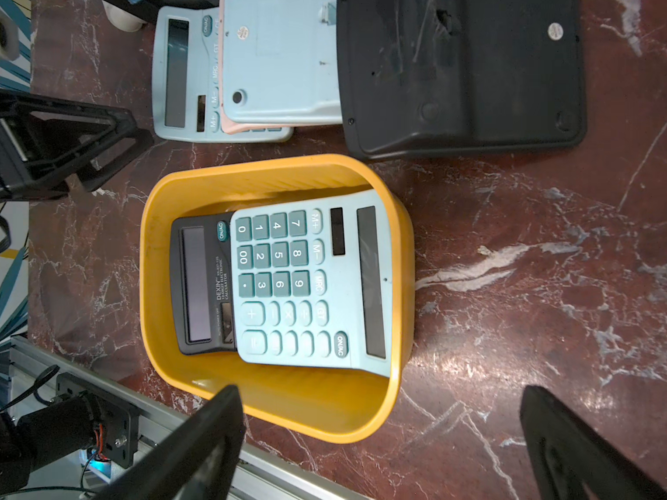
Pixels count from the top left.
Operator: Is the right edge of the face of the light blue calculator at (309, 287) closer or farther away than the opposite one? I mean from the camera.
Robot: Closer
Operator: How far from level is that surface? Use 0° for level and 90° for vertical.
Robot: 7°
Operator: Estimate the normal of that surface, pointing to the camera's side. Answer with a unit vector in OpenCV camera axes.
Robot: (-0.44, 0.03, -0.90)
